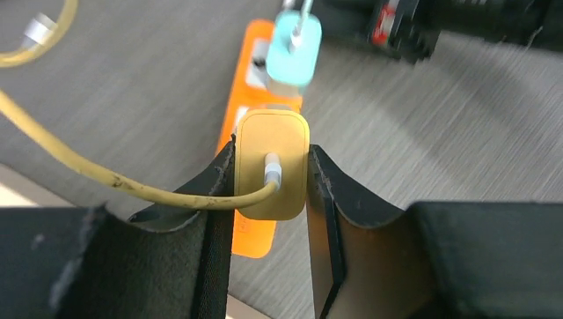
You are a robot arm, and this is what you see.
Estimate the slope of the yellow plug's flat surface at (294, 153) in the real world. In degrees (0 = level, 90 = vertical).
11°
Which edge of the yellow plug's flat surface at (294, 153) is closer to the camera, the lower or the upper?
the upper edge
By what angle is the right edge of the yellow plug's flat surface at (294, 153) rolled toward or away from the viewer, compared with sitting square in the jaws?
away from the viewer by 3°
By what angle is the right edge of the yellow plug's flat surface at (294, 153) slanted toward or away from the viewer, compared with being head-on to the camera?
away from the viewer by 6°
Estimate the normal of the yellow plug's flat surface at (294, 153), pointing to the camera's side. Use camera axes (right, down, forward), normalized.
(0.06, 0.18, -0.98)
